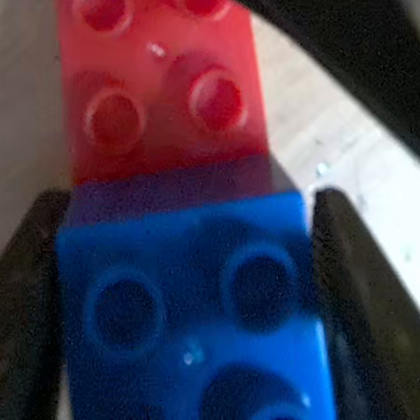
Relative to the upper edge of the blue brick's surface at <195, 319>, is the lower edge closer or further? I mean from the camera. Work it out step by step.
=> Normal (right, down, forward): (0.11, 0.31, -0.94)
Result: further
